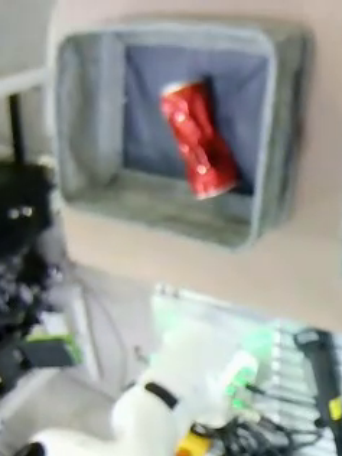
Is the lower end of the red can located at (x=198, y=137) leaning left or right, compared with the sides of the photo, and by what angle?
19 degrees right
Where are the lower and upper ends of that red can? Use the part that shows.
(x=218, y=194) and (x=179, y=80)
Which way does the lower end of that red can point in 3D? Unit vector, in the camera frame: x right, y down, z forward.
x=0.40, y=0.89, z=0.21
